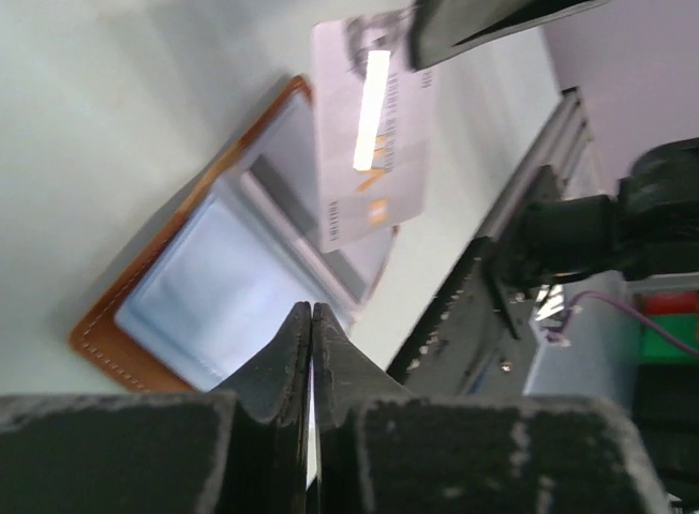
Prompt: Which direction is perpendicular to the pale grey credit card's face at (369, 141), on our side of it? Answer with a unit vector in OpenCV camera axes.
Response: [0.55, 0.52, -0.65]

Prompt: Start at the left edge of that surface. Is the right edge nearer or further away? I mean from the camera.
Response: further away

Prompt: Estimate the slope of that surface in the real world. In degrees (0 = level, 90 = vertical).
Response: 39°

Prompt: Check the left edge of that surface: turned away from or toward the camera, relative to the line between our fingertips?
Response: toward

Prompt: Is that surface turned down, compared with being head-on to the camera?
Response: yes

